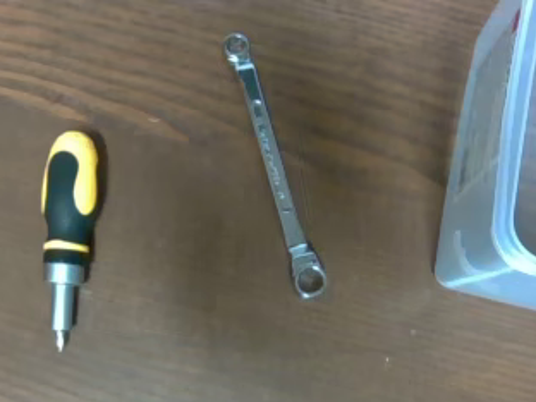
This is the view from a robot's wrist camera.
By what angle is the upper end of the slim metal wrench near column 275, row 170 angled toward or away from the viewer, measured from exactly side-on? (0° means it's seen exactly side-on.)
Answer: Away by 20 degrees
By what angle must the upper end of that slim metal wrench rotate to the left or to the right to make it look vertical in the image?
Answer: Turn it right by 16 degrees
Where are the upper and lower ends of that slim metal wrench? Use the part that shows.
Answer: column 235, row 32 and column 313, row 298
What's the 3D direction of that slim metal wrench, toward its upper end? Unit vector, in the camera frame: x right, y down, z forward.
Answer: [-0.28, -0.92, 0.27]
